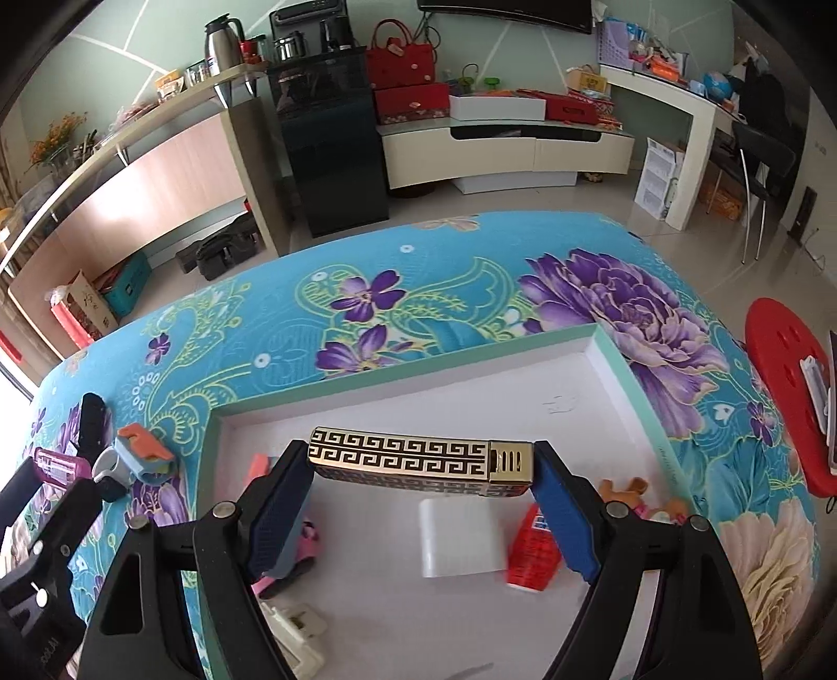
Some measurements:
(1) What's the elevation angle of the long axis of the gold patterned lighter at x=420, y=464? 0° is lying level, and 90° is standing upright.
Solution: 3°
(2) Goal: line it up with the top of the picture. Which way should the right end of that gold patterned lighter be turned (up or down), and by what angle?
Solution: Turn it up by 5°
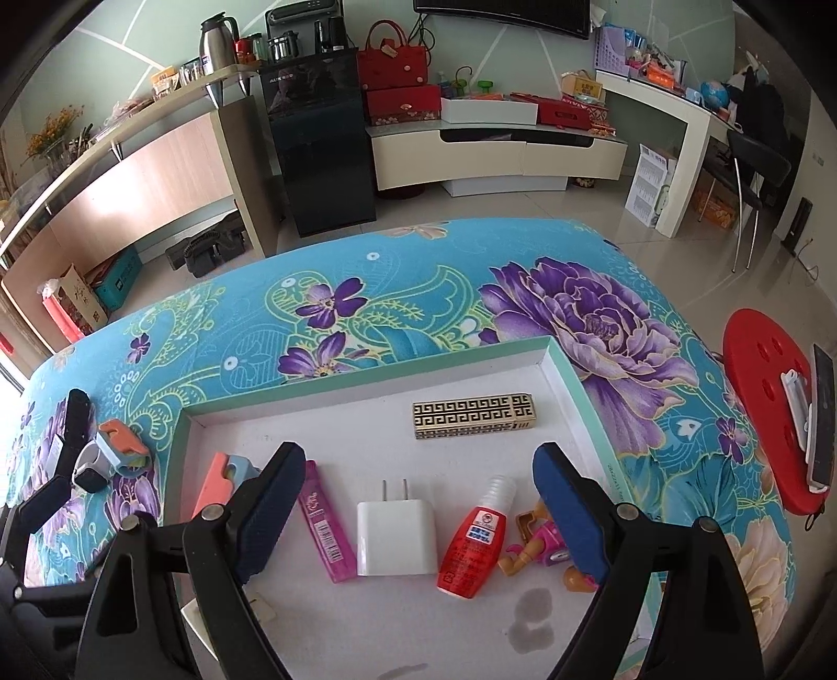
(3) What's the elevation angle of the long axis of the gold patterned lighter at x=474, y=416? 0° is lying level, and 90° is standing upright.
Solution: 1°
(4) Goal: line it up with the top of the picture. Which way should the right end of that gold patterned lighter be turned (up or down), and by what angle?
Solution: Turn it down by 8°
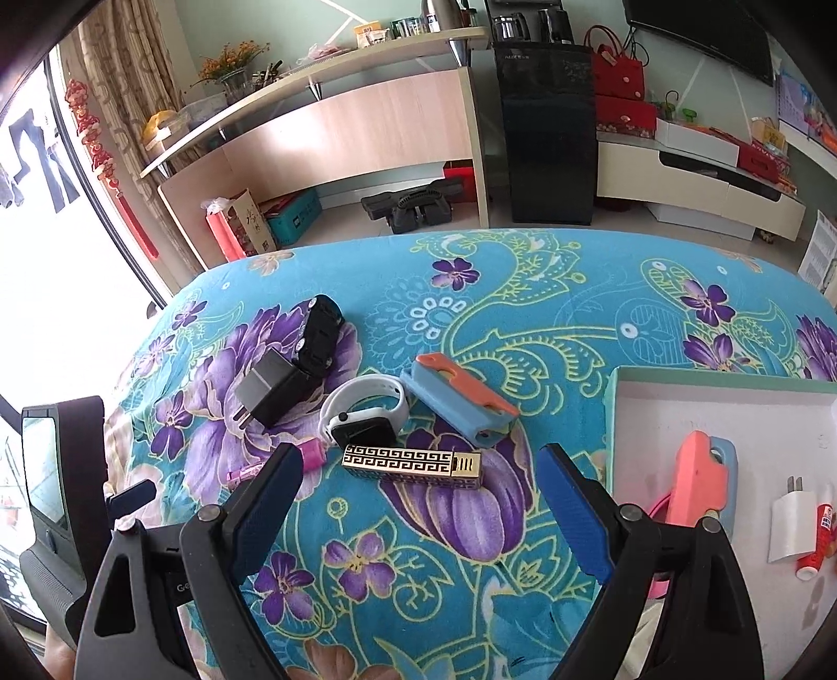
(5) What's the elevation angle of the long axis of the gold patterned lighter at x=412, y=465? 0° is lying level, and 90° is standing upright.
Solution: 2°
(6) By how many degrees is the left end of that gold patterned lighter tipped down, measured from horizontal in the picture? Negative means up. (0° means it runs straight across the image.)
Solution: -6
